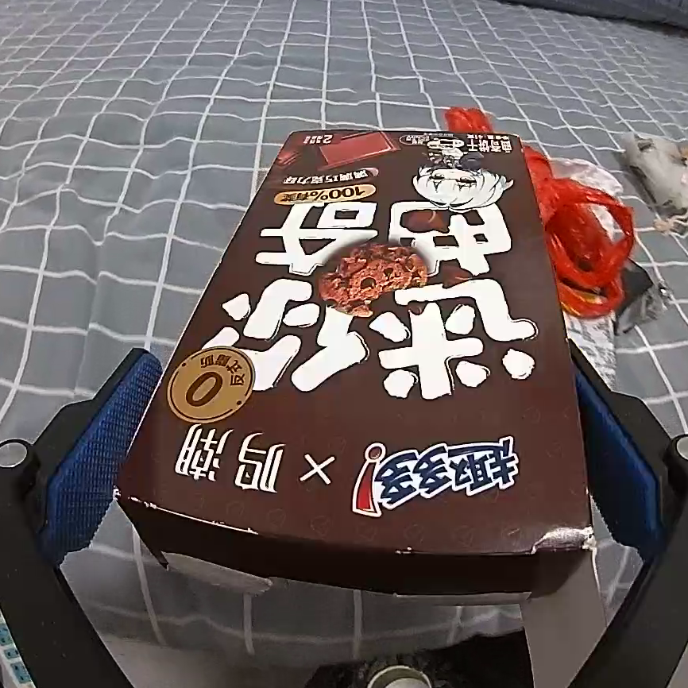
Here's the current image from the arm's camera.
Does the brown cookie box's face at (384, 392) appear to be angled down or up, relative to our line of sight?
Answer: up
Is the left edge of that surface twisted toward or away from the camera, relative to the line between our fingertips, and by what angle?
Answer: 5° away
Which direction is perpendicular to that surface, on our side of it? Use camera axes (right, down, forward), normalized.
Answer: x=-0.09, y=-0.64, z=-0.76
